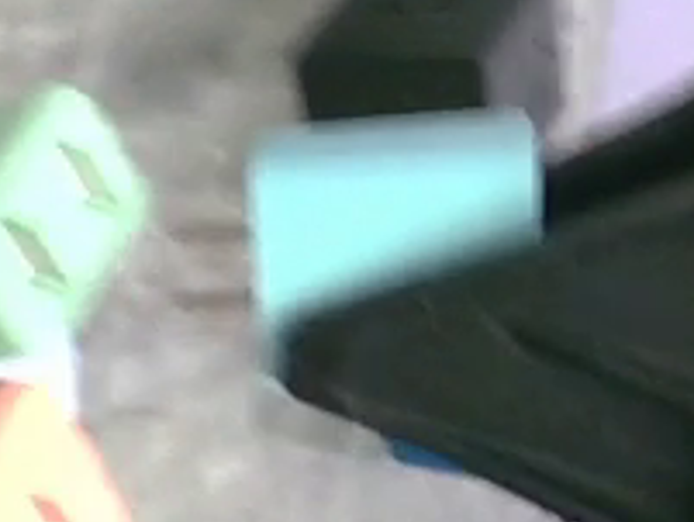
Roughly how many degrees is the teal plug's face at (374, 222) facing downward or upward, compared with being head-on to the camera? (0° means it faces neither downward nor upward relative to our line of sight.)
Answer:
Down by 1 deg.
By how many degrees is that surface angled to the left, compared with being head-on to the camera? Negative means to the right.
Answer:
1
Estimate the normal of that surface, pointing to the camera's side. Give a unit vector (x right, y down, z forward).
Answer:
(-0.03, 0.04, -1.00)
